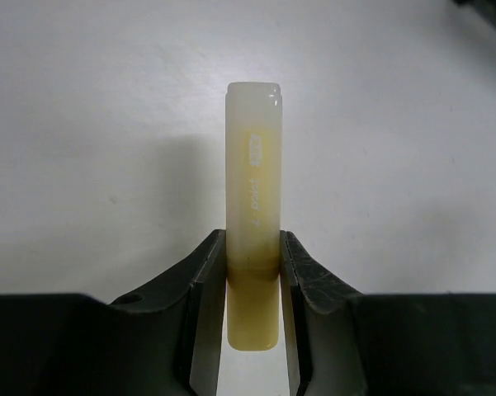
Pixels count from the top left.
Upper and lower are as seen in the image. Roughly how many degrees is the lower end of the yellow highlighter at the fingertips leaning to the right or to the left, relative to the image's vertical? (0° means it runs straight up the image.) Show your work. Ends: lower (254, 350); upper (251, 82)
Result: 0 degrees.
